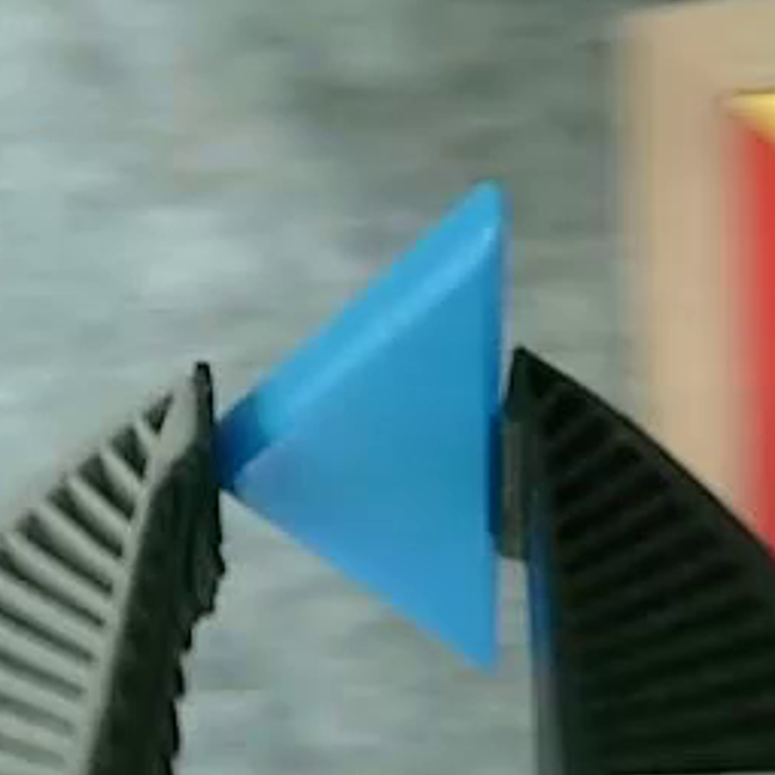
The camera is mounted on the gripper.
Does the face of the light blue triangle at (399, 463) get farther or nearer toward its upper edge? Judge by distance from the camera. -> Nearer
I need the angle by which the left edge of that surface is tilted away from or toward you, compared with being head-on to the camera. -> 6 degrees toward
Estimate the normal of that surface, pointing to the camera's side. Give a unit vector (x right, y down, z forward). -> x=0.07, y=0.59, z=-0.80
